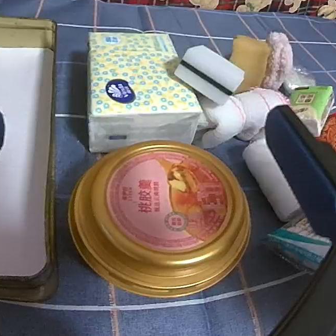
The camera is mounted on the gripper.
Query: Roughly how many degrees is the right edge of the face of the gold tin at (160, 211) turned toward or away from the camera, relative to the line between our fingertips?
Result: 7 degrees away
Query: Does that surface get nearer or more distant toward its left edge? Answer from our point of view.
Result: nearer
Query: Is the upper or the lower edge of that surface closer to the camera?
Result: lower
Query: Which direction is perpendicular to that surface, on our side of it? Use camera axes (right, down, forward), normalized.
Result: x=0.20, y=-0.59, z=-0.78
